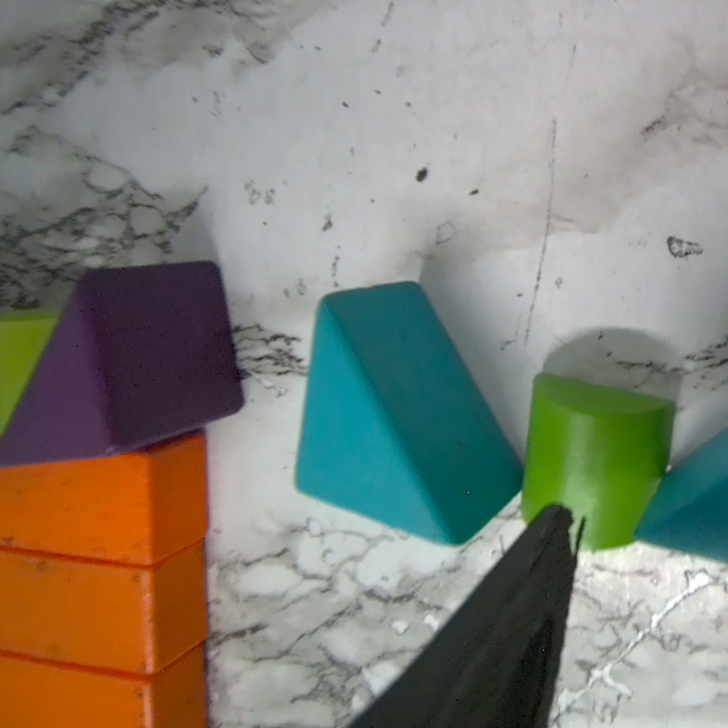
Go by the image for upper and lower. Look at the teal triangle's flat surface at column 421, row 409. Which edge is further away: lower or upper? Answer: upper
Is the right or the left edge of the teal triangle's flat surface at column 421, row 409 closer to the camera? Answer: left
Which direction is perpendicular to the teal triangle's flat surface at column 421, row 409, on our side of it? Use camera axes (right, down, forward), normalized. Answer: (0.54, -0.45, -0.71)
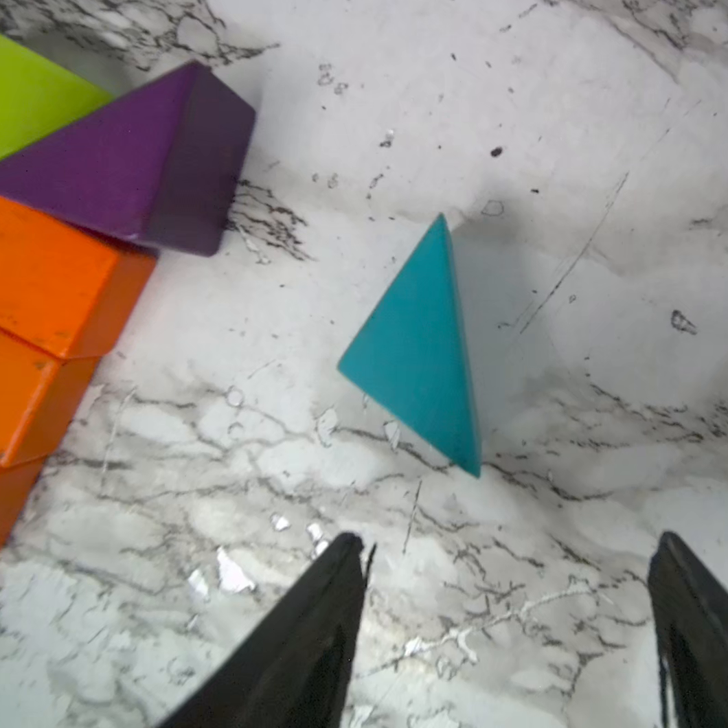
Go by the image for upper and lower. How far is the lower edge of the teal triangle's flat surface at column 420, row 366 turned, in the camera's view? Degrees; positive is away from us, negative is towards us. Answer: 4
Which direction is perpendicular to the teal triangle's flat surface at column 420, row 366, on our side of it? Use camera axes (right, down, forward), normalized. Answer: (-0.25, 0.06, -0.97)
